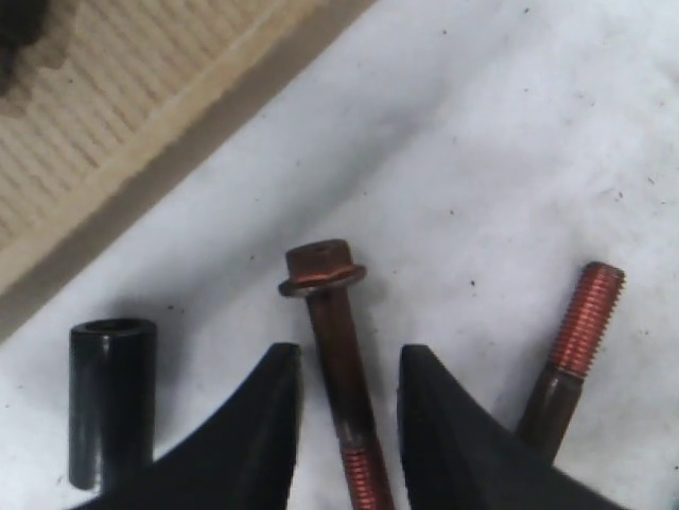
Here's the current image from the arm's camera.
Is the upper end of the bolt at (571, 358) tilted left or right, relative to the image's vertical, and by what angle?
Right by 22 deg.

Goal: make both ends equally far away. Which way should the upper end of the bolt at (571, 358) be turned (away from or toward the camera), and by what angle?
Turn it toward the camera by 1 deg.

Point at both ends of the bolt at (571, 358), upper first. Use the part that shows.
(608, 265) and (533, 453)

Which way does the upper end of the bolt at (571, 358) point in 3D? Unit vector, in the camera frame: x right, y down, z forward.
(0.40, -0.92, 0.02)

